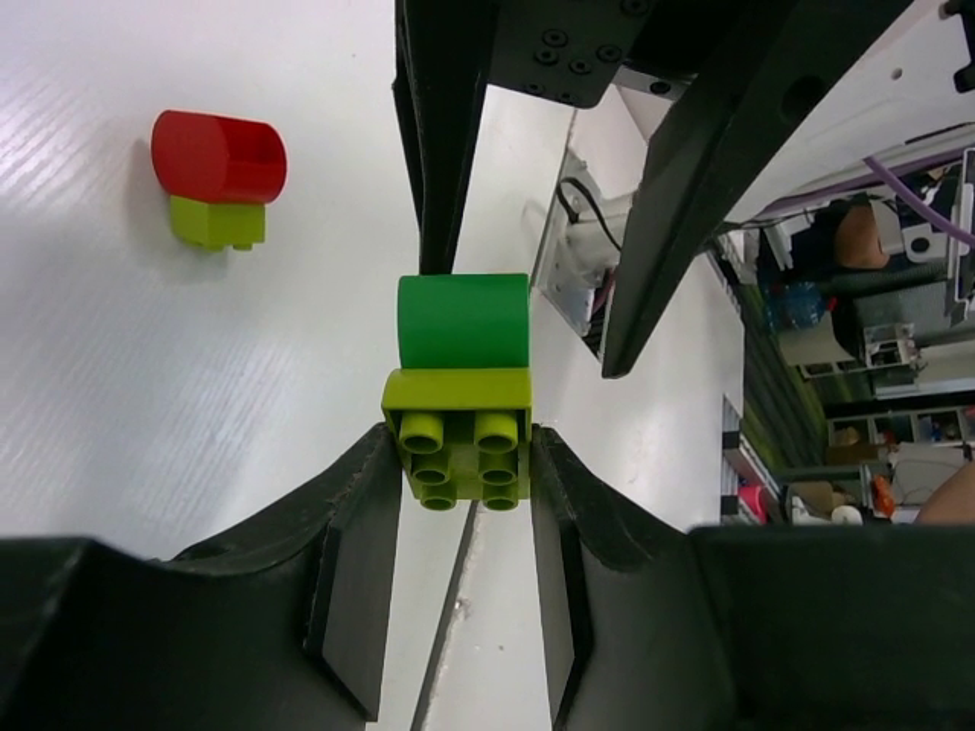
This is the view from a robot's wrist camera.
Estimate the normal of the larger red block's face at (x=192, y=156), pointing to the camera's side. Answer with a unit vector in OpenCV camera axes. (-0.55, 0.19, -0.82)
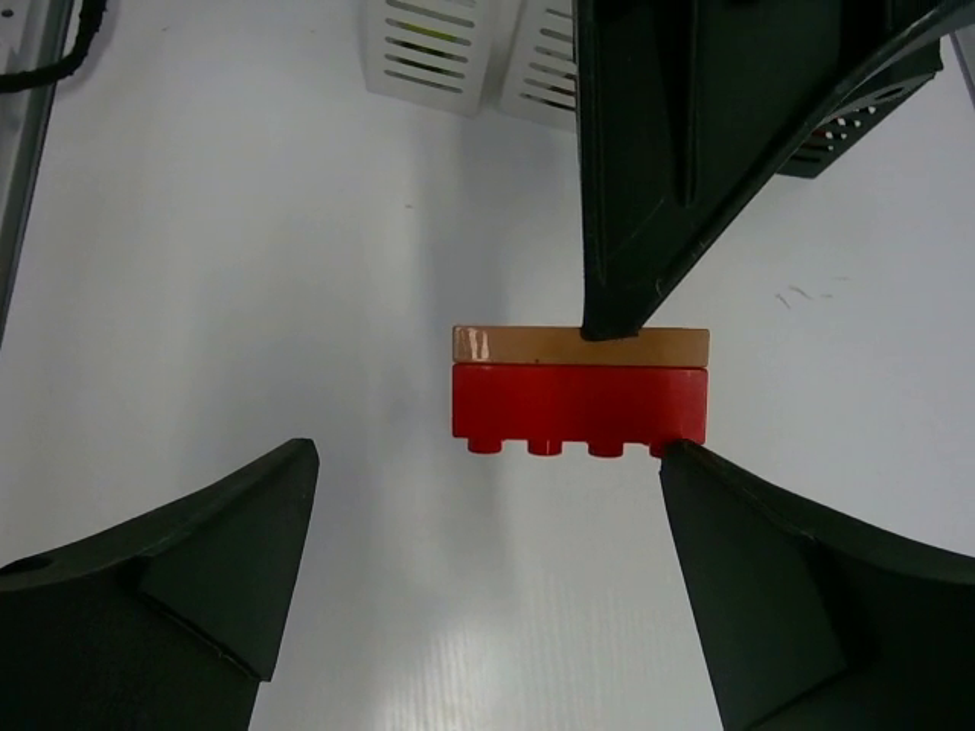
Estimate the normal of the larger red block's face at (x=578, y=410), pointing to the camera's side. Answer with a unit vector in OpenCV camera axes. (-0.13, 0.08, -0.99)
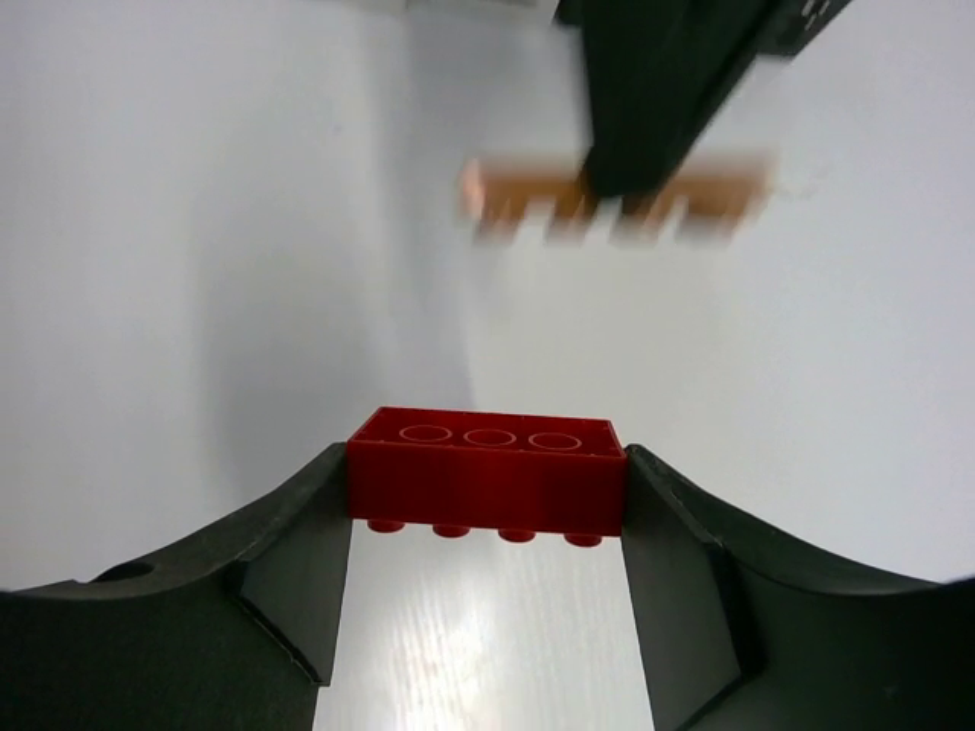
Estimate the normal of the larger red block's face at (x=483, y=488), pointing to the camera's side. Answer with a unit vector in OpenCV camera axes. (-0.08, 0.19, -0.98)
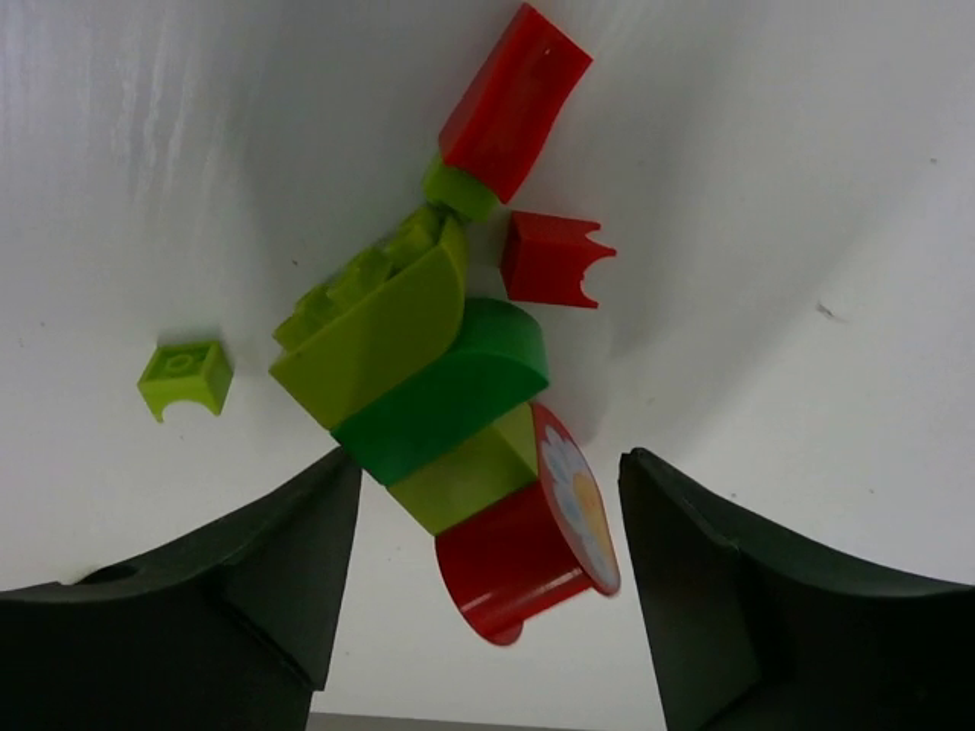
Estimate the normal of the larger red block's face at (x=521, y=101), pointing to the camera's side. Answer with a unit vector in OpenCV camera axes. (0.22, 0.43, -0.88)
